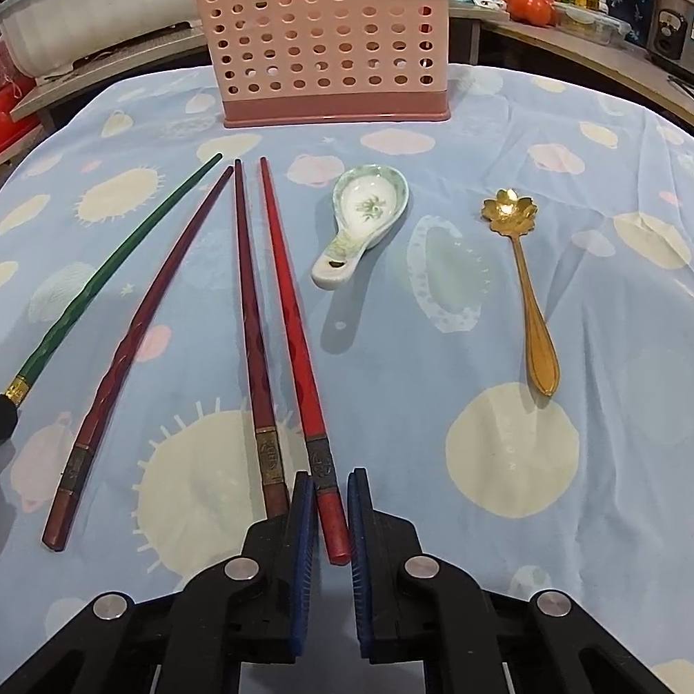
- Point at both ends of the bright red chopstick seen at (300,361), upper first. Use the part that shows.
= (263,158) and (343,565)
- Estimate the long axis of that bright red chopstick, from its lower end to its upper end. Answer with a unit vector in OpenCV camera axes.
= x=-0.22, y=-0.75, z=0.62
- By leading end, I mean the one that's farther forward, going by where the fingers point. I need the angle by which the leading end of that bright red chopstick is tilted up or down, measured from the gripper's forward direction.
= Up by 40°
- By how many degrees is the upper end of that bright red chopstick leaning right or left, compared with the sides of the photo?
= Left by 11°
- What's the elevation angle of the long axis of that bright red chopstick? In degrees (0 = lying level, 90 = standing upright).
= 1°
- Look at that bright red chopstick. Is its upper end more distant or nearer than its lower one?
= More distant
